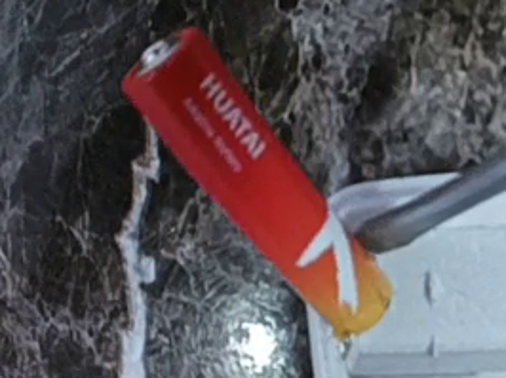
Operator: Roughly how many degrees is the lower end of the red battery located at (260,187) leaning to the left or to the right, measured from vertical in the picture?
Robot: To the right by 39°
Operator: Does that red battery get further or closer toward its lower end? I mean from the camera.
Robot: Further
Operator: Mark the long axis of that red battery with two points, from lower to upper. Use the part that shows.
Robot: (377,321) and (151,46)
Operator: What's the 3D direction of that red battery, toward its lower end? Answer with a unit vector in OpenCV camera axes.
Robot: x=0.59, y=0.69, z=0.42
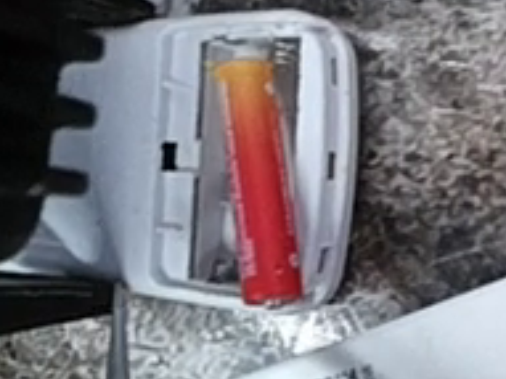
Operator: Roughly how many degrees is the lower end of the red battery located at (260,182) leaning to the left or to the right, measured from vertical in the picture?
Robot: To the right by 7°
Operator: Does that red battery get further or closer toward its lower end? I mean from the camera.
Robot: Closer
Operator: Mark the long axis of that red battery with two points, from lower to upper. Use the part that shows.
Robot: (274,306) and (245,58)
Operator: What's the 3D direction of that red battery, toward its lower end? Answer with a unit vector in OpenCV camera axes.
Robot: x=0.10, y=0.96, z=-0.27
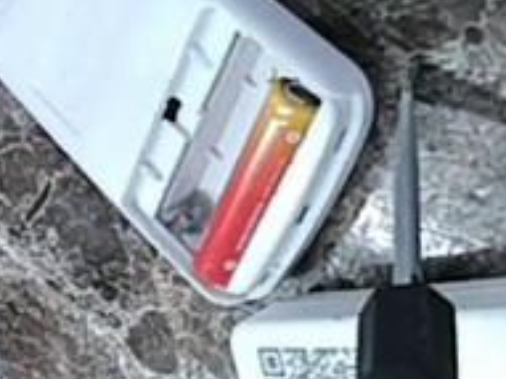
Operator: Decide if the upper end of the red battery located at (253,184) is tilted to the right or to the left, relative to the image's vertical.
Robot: To the right
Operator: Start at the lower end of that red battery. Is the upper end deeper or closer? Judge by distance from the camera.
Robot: Closer
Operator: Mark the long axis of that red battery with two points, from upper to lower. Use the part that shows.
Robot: (302,86) and (205,282)
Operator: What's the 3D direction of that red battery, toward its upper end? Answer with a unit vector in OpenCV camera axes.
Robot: x=0.38, y=-0.77, z=-0.51
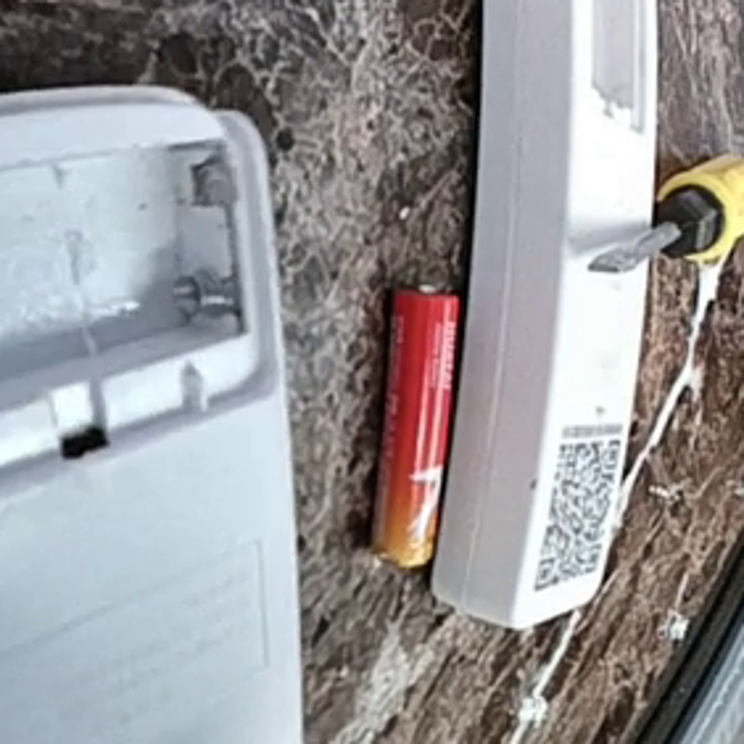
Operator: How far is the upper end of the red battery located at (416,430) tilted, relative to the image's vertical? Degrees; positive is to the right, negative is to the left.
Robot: 6
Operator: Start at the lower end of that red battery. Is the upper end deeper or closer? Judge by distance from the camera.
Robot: Closer
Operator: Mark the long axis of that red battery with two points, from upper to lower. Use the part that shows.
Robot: (428,291) and (398,568)
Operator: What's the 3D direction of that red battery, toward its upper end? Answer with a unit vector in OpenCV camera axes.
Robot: x=0.09, y=-0.99, z=-0.10
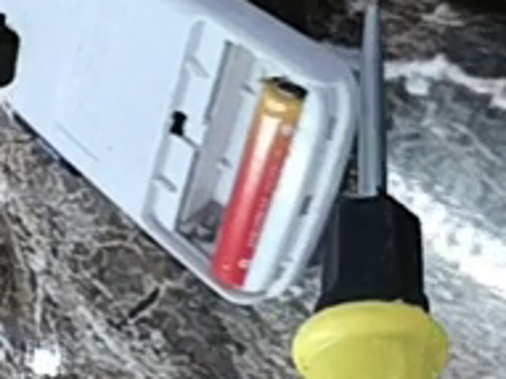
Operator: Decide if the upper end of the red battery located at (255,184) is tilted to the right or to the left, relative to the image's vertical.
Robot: To the right
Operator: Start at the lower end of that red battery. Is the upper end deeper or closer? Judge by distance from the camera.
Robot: Closer
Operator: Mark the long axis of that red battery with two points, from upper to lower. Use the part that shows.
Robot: (287,84) and (224,284)
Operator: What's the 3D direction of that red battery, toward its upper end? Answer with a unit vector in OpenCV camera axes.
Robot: x=0.27, y=-0.85, z=-0.46
